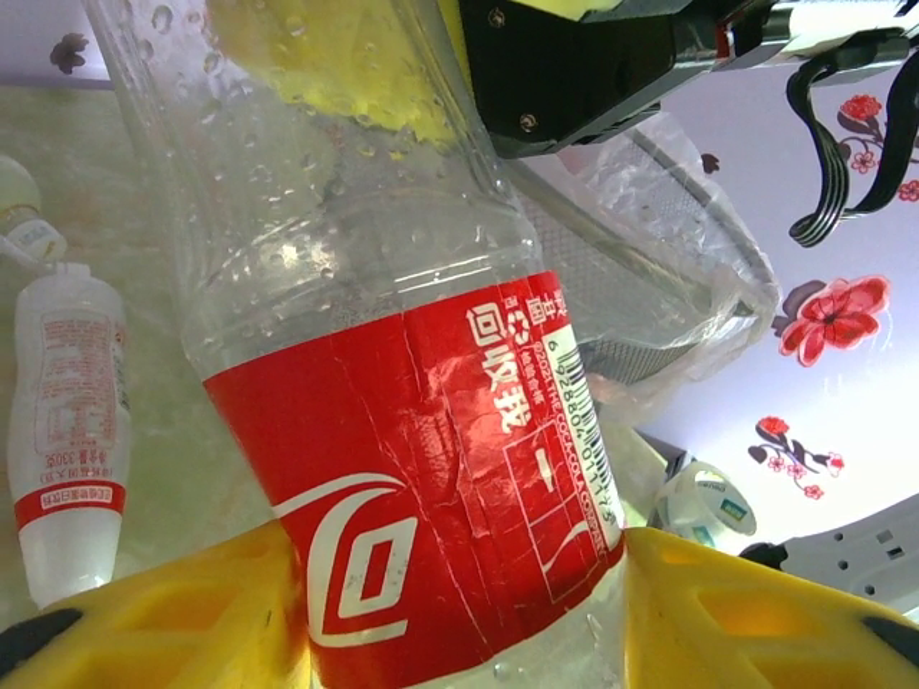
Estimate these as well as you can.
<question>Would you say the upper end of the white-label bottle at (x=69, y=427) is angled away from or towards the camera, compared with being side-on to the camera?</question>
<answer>away from the camera</answer>
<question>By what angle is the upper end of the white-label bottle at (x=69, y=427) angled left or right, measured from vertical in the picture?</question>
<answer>0°</answer>
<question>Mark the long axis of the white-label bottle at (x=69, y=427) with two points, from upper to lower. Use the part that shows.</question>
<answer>(x=70, y=263) and (x=68, y=601)</answer>
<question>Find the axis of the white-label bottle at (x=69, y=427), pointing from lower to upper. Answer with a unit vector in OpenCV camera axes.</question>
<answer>x=-0.29, y=-0.86, z=0.42</answer>
